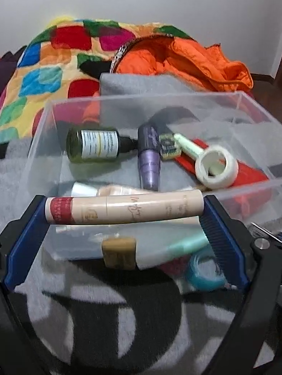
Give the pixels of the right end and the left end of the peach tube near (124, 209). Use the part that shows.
(203, 200) and (45, 213)
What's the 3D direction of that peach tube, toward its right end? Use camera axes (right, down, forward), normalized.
x=0.99, y=-0.09, z=0.09
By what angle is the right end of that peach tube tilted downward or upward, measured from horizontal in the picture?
upward by 5 degrees
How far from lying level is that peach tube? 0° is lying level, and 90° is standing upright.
3 degrees
